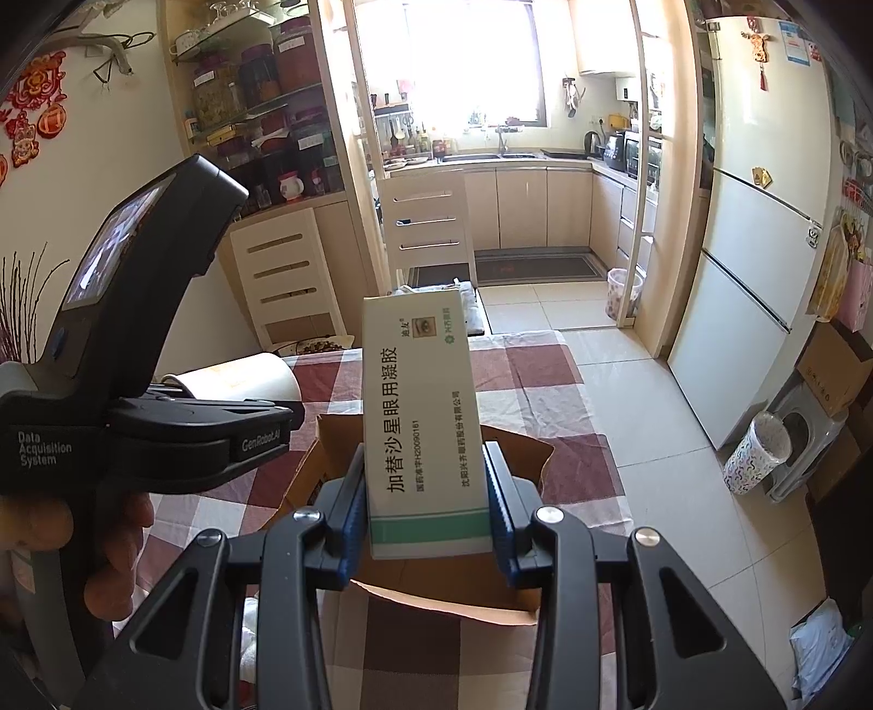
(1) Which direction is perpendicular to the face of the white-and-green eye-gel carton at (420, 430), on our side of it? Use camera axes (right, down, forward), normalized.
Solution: x=-0.03, y=-0.43, z=-0.90
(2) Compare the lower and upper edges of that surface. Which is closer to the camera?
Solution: Lower
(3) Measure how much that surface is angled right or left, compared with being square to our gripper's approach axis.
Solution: 4° left
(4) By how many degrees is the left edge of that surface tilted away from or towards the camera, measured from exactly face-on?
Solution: 4° away
